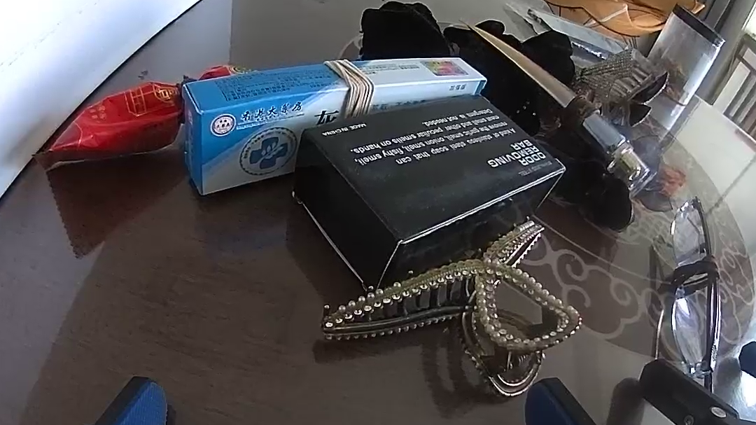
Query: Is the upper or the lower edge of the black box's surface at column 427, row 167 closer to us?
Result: lower
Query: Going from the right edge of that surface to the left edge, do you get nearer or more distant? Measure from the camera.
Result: nearer
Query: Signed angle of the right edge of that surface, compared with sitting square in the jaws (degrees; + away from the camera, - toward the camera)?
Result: 11
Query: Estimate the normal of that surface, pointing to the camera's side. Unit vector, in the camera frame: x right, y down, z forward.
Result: x=0.27, y=-0.66, z=-0.70
